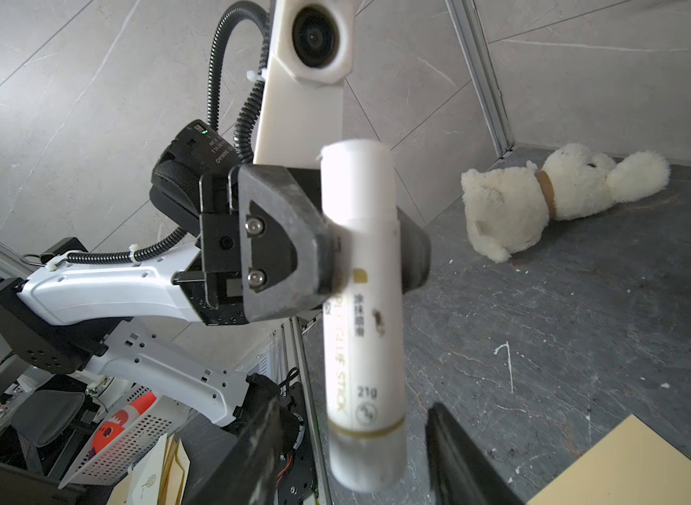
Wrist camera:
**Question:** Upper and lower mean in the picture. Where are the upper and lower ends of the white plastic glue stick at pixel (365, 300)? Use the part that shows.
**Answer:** (364, 139) and (365, 491)

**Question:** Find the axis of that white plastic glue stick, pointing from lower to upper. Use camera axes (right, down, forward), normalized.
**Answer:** [-0.01, -1.00, 0.00]

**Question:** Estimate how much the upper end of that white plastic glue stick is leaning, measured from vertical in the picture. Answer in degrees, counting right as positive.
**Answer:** 0

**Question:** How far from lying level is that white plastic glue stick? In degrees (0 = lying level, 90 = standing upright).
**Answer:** 43 deg.

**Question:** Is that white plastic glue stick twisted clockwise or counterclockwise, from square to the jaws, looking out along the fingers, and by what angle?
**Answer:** 0 deg.

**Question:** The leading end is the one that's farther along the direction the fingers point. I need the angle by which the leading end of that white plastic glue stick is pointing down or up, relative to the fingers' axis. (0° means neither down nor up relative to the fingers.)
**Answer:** 64 deg up.

